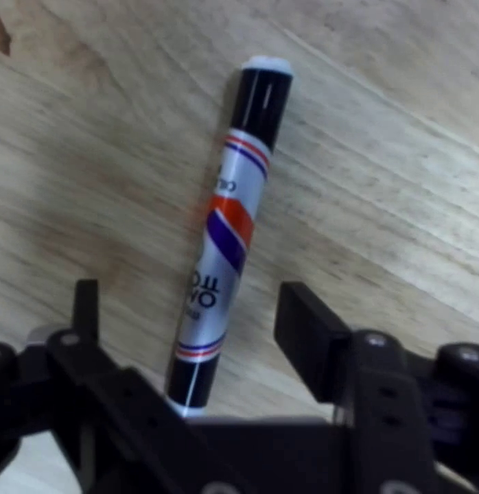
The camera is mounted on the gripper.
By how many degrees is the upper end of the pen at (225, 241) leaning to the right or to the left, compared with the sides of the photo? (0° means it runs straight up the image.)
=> To the right by 14°
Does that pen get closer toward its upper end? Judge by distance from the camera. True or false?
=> True
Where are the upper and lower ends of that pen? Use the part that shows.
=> (271, 57) and (181, 415)
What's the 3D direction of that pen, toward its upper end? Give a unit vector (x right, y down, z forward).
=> (0.24, -0.96, -0.15)
